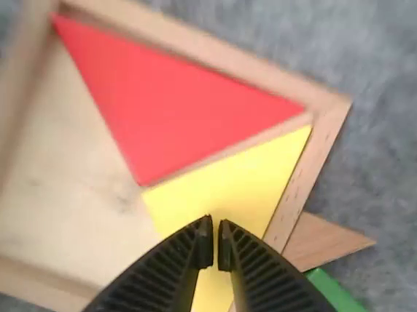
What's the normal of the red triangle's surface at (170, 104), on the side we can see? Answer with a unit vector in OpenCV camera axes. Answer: (-0.06, 0.06, -1.00)
